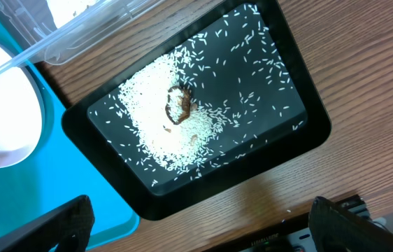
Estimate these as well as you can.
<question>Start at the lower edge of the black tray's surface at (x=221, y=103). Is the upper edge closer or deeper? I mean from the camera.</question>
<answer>Closer.</answer>
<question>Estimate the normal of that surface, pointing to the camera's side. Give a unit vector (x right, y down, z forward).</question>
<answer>(-0.06, 0.38, -0.92)</answer>
